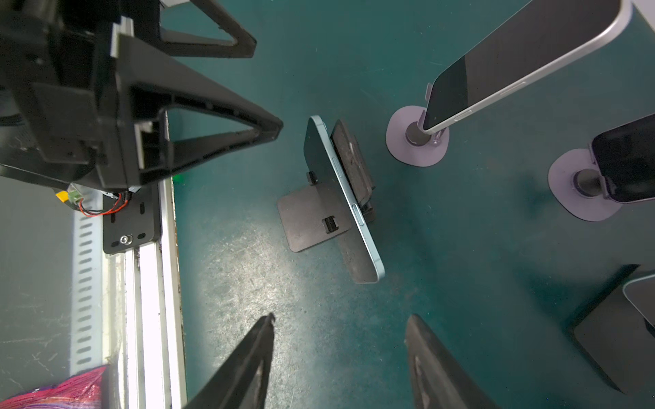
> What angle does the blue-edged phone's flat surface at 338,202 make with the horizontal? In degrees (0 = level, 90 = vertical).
73°
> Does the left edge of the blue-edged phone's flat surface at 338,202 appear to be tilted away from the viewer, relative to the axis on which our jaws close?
yes
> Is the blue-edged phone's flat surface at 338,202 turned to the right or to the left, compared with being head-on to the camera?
left
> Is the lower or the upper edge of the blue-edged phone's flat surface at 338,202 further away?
lower
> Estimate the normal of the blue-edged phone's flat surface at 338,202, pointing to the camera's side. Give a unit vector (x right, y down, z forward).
[-0.91, 0.31, -0.27]
